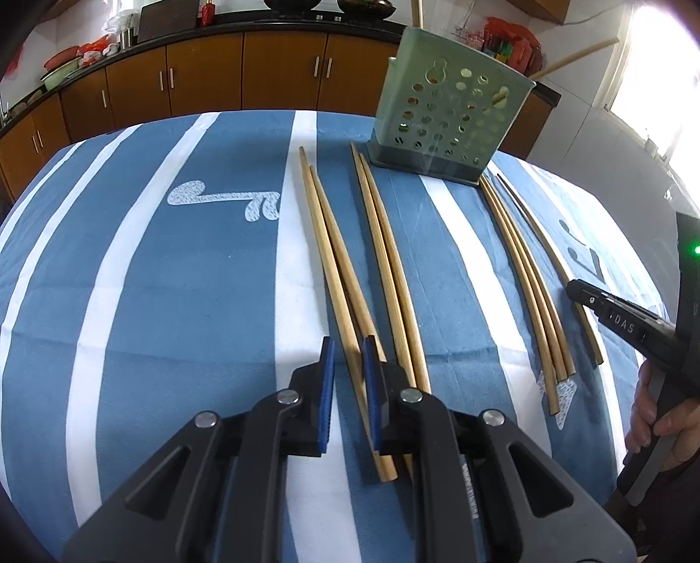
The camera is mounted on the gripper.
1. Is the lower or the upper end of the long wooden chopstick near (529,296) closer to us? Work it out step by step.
Ends: upper (483,185); lower (555,414)
Axis, lower to upper (right, down, forward): (0.07, -0.80, 0.59)
Result: lower
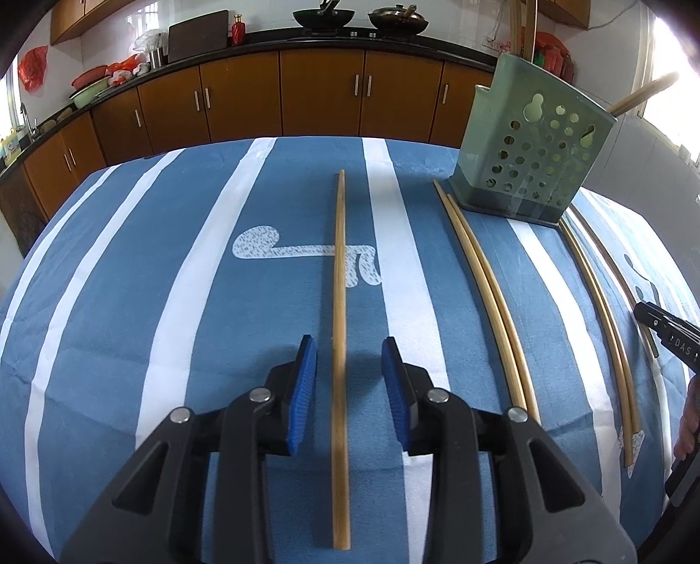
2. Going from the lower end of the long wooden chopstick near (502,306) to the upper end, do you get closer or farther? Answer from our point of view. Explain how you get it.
Ends: upper (448,193); lower (536,424)
Axis, lower to upper (right, down, forward): (-0.04, -0.78, 0.62)
Result: farther
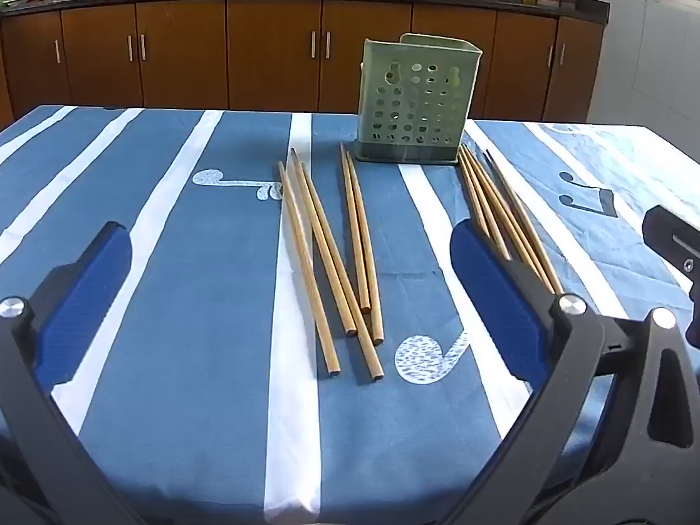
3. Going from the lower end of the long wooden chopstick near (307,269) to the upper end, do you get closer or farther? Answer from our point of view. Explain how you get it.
Ends: upper (279,161); lower (335,374)
Axis, lower to upper (right, down, forward): (-0.27, -0.67, 0.69)
Result: farther
